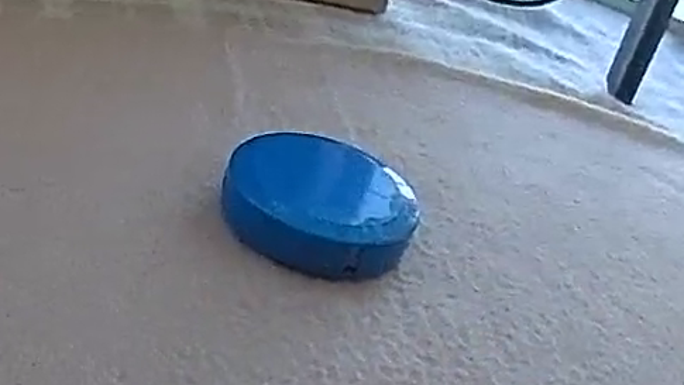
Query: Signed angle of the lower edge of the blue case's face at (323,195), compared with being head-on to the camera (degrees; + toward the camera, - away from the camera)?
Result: 56
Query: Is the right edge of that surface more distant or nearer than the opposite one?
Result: more distant
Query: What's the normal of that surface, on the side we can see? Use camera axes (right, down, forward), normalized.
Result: (0.30, -0.80, -0.52)
